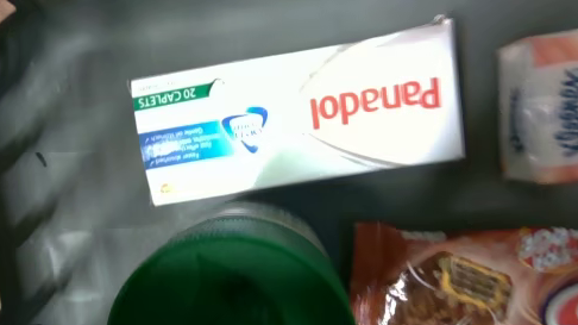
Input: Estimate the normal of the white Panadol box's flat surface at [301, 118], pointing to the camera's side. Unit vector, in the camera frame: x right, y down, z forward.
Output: x=0.04, y=0.04, z=-1.00
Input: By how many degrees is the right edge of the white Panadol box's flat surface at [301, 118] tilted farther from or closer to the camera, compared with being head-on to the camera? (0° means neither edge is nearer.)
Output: 4 deg farther
